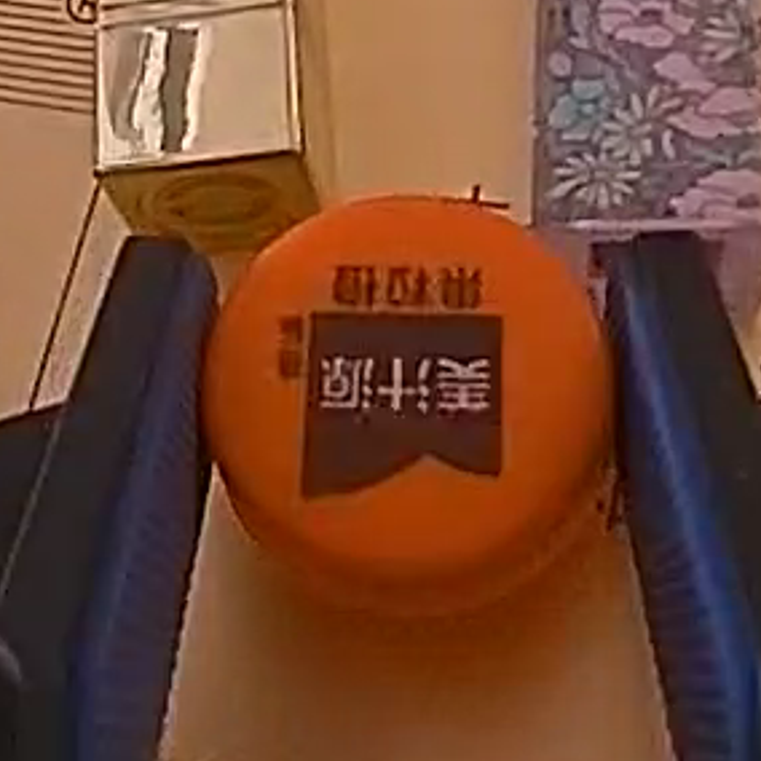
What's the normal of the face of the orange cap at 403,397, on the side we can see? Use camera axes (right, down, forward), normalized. [-0.05, -0.34, -0.94]
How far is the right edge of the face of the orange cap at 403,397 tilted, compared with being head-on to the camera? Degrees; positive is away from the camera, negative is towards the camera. -2
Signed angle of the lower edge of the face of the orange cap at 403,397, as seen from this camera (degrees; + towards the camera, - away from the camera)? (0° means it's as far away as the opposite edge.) 19
